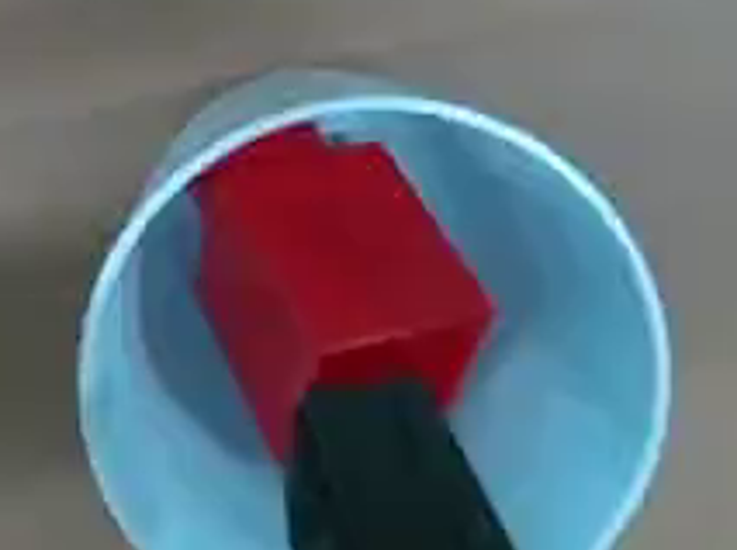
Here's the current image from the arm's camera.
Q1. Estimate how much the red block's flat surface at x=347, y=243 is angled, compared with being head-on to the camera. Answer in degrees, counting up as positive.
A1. 44

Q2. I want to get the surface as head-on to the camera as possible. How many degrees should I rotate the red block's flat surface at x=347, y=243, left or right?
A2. Turn it left by 9 degrees.

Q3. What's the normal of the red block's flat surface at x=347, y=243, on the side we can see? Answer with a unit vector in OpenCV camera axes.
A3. [0.12, -0.67, -0.73]

